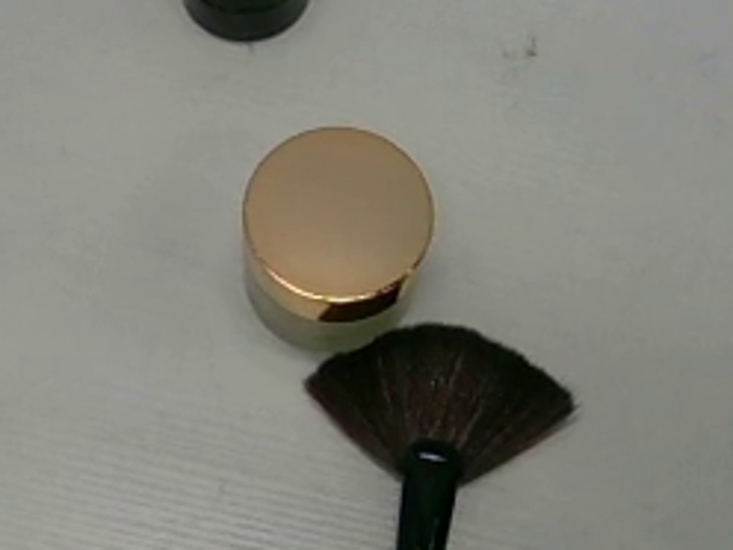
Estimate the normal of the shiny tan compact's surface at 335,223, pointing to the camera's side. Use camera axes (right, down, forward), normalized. [0.08, -0.35, -0.93]
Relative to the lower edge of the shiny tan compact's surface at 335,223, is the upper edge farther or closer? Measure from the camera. Farther.
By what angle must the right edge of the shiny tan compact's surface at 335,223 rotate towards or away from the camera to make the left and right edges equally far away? Turn it 3° towards the camera.
